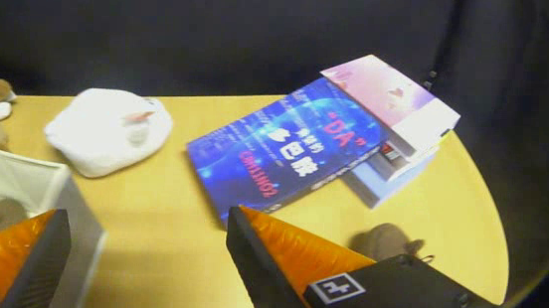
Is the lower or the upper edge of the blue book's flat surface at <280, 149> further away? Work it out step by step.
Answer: Normal (right, down, forward): x=-0.07, y=-0.55, z=-0.83
Result: Upper.
